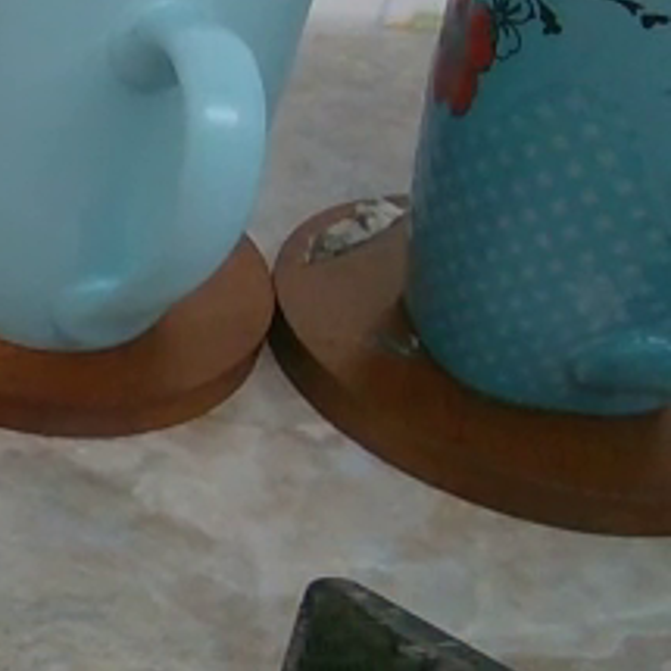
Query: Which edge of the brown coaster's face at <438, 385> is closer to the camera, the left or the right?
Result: The left edge
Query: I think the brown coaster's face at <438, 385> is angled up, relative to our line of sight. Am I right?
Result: Yes
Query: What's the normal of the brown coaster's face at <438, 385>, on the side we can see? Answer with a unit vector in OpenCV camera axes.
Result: x=0.27, y=-0.75, z=-0.60
